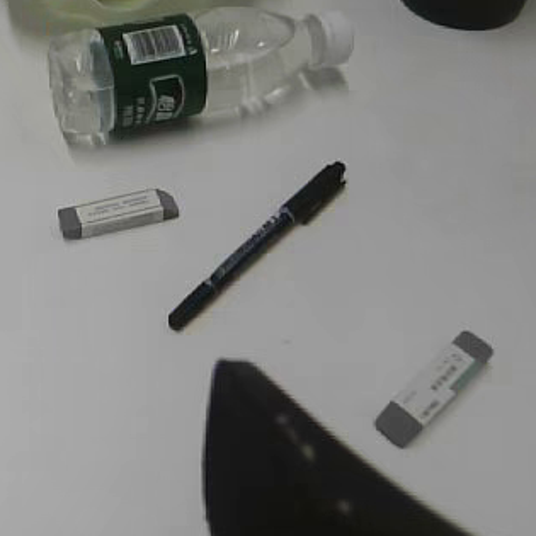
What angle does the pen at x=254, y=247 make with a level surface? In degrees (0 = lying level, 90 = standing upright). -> 1°
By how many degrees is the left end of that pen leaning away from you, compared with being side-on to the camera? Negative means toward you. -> -33
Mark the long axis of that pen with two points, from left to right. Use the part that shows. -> x=168, y=324 and x=346, y=167
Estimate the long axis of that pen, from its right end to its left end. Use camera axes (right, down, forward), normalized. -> x=-0.61, y=0.58, z=-0.54
